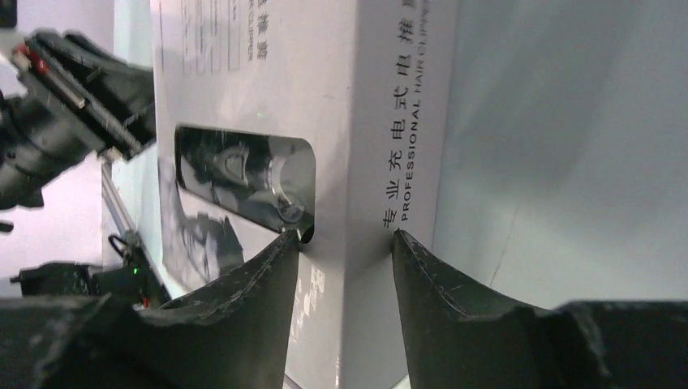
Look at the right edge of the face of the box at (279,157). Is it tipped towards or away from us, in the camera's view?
towards
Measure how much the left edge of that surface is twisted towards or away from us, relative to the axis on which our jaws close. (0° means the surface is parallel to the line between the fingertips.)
away by 43°
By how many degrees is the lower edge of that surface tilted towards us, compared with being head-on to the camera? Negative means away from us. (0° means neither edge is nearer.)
-6
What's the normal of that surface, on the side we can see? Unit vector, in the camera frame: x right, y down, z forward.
(-0.69, 0.13, -0.71)
